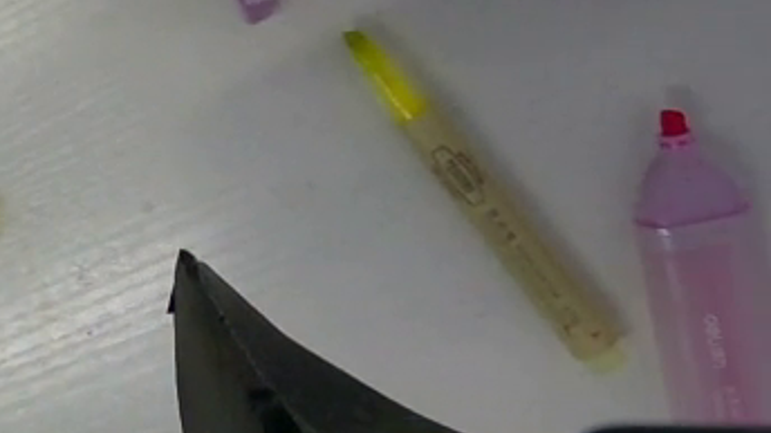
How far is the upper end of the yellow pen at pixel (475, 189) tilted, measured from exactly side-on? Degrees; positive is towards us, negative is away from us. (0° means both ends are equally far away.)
22
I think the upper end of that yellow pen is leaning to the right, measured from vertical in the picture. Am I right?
No
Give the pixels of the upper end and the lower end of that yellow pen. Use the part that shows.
(350, 30) and (613, 366)
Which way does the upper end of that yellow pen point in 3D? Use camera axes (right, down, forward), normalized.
[-0.57, -0.75, -0.34]
